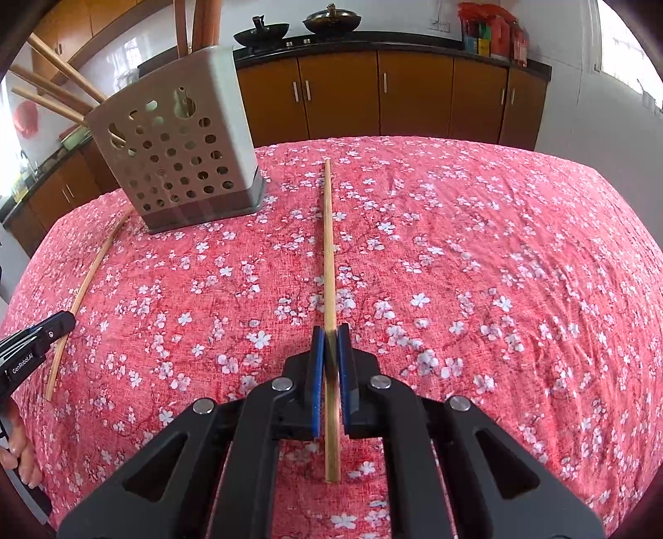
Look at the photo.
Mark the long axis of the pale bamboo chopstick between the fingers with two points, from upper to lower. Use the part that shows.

x=326, y=158 and x=334, y=482

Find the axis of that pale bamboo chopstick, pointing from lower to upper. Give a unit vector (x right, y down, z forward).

[-0.02, -0.77, 0.64]

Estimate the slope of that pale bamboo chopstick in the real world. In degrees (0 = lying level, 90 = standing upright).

0°

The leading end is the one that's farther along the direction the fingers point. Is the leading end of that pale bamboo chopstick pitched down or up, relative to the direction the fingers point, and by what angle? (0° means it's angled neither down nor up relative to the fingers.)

up by 35°

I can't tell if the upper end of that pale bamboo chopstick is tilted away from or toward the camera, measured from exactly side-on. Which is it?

away

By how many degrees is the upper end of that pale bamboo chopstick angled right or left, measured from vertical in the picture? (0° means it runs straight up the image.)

left by 1°

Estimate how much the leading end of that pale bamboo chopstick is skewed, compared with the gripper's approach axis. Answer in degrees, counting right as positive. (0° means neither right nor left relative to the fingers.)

-2

